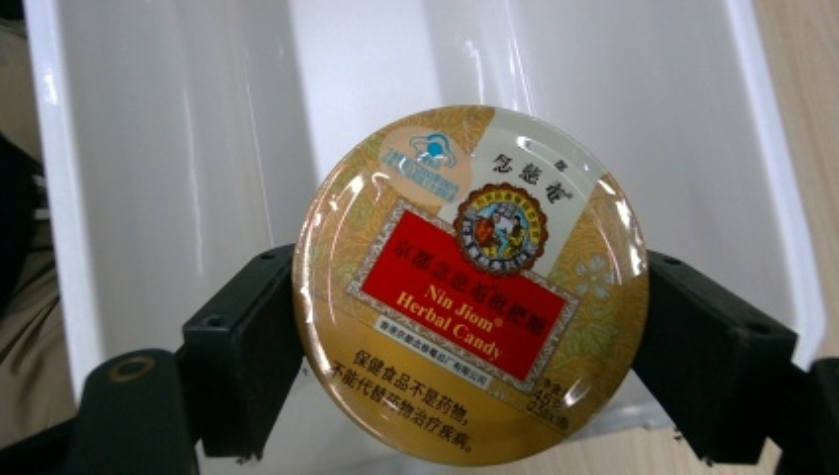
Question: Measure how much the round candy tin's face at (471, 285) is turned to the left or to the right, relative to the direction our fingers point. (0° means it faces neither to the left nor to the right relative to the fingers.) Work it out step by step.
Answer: Normal (right, down, forward): [0.04, -0.02, -1.00]
Fingers: [-0.01, -0.31, 0.95]
Result: 2° right

